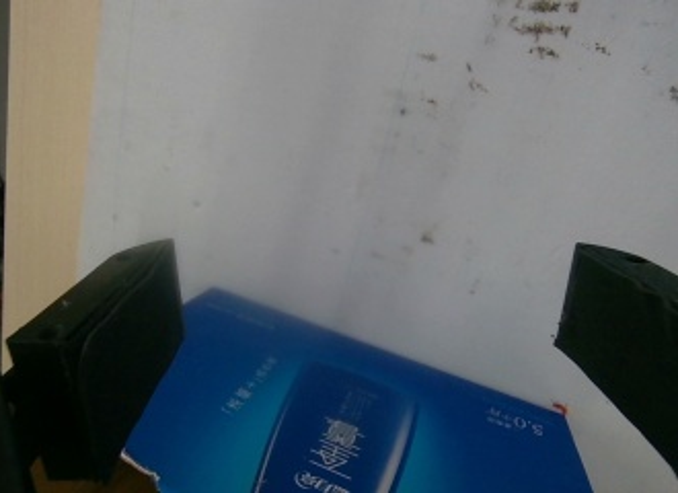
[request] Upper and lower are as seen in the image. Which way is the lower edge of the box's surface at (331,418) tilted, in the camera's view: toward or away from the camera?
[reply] Toward the camera.
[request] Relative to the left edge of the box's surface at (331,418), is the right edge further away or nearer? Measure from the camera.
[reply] Further away.
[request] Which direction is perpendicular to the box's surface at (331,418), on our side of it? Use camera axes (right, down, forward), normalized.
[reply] x=0.25, y=-0.92, z=-0.30
